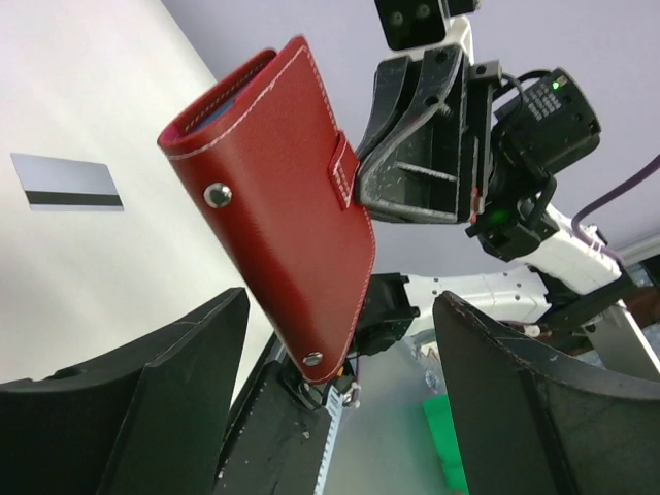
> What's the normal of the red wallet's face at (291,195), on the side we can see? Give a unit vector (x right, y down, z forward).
x=0.90, y=-0.04, z=-0.43
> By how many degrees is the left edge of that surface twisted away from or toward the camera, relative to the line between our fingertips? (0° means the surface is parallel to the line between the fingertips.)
67 degrees toward
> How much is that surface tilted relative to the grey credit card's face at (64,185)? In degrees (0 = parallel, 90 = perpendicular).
24 degrees
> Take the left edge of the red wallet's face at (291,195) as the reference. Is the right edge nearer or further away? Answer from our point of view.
Further away
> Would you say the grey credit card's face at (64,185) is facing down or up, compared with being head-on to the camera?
Up
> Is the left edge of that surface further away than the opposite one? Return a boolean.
False
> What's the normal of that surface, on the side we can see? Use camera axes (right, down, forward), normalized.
x=0.80, y=-0.44, z=-0.41
